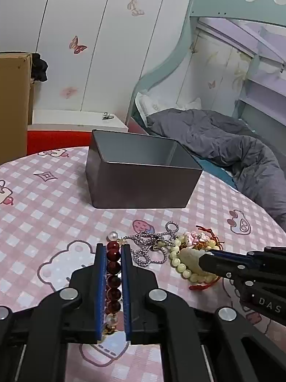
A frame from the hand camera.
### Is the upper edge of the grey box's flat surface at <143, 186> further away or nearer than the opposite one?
Nearer.

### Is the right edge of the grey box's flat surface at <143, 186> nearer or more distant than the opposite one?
More distant.

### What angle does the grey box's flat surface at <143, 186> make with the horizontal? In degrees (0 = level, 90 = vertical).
90°.

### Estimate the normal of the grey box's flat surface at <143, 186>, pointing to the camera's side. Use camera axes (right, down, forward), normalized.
x=0.31, y=0.62, z=-0.72

